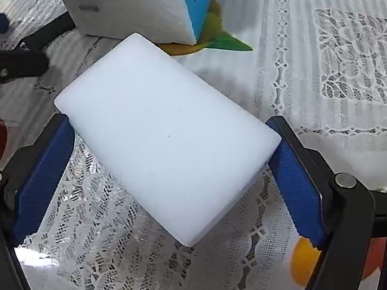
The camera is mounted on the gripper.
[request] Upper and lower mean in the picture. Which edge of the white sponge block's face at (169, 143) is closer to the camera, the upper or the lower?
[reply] lower
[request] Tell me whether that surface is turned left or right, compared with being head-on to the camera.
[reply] left
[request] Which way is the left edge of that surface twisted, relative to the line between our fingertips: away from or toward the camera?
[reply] away
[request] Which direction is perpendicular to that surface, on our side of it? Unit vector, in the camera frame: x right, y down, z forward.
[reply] x=-0.08, y=-0.31, z=-0.95
